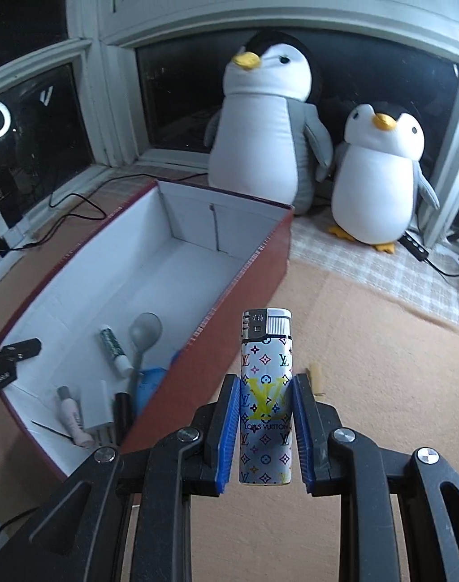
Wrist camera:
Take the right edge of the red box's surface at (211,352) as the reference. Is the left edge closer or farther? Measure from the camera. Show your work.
Normal (right, down, forward): (0.86, 0.34, -0.39)
Result: closer

